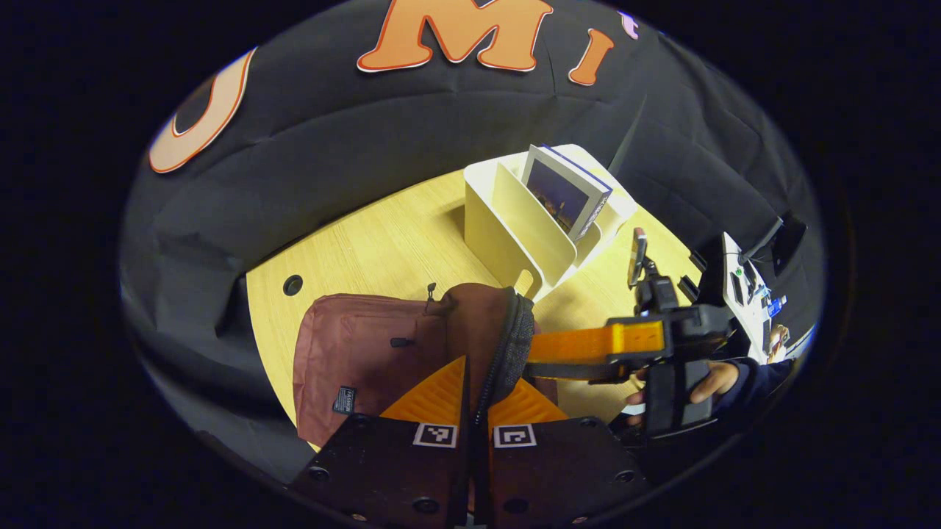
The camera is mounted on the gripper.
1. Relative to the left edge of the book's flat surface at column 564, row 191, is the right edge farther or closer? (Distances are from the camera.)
closer
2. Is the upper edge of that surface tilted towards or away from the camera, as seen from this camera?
towards the camera
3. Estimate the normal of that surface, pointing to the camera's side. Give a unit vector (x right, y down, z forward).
[-0.85, 0.41, -0.32]
